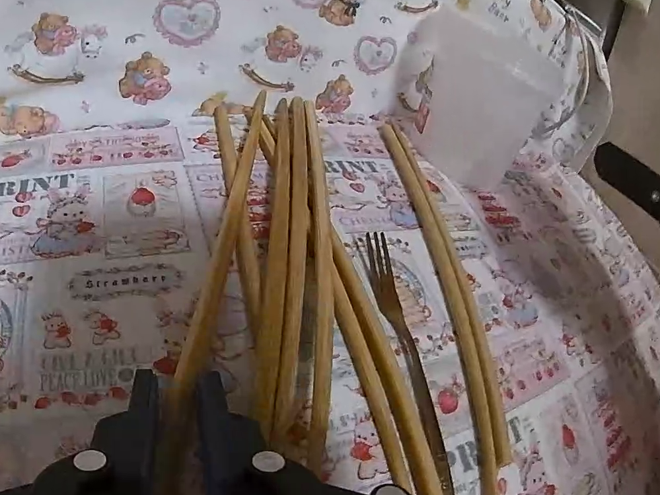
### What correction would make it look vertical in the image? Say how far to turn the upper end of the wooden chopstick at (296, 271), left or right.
turn it left by 4°

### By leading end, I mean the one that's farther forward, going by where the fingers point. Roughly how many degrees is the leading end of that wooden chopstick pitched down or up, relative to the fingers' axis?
up by 39°

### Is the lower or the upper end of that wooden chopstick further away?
upper

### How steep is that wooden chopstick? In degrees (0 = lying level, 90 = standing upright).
2°

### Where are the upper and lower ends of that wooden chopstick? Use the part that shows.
(299, 97) and (277, 444)

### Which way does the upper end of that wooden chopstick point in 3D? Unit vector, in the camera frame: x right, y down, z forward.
[-0.01, -0.74, 0.67]

